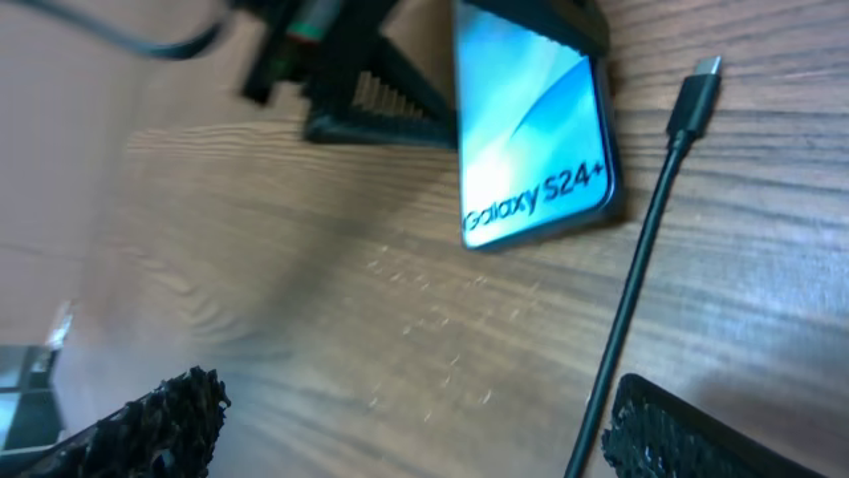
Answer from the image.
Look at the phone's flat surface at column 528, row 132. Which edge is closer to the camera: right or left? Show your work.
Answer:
Normal (right, down, forward): x=-0.77, y=-0.19, z=-0.61
Result: The right edge
